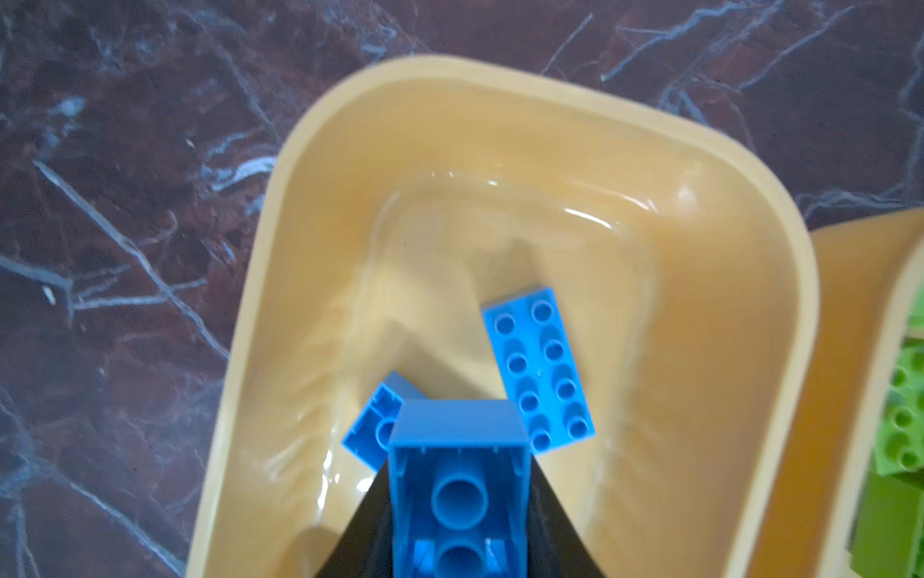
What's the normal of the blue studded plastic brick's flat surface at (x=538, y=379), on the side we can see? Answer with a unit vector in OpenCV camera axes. x=-0.02, y=0.03, z=-1.00
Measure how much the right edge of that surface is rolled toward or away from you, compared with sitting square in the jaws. Toward by 2°.
